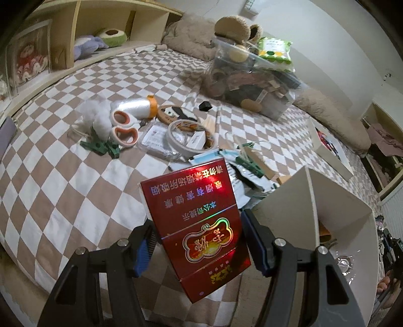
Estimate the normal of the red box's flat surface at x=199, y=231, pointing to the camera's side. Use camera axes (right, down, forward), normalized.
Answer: x=0.47, y=-0.16, z=-0.87
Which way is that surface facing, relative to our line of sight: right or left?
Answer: Right
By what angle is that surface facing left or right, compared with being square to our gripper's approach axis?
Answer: Right by 29 degrees
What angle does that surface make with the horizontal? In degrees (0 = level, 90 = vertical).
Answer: 30 degrees
